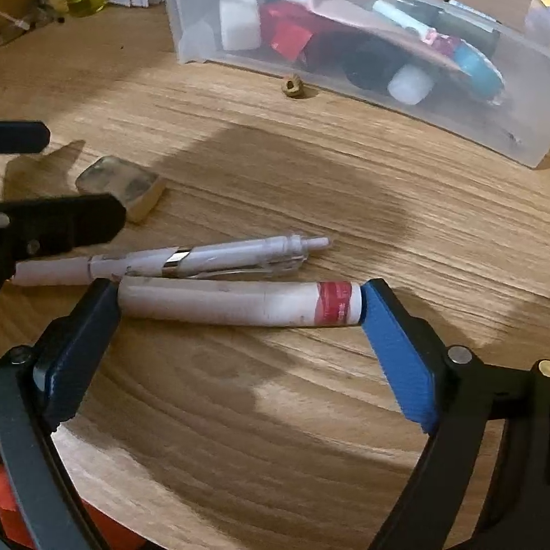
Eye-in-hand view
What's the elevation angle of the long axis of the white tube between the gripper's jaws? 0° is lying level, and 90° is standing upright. 0°
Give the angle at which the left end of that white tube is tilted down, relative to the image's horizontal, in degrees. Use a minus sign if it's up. -3
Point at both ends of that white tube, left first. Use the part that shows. <118, 295> and <362, 306>
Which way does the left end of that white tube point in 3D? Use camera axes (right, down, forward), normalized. [-1.00, -0.03, -0.02]
